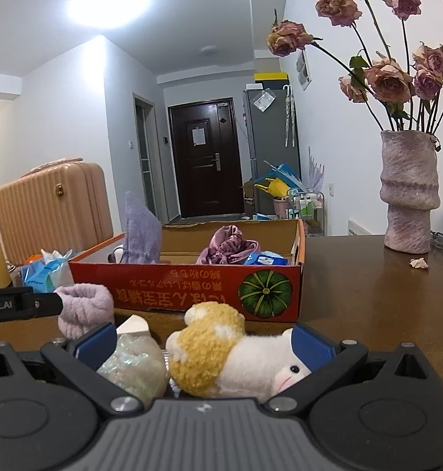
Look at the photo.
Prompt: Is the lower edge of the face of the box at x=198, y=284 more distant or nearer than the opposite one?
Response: More distant

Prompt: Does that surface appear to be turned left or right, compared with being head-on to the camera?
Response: Left

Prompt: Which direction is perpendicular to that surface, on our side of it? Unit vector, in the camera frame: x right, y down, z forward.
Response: x=-0.26, y=0.30, z=-0.92

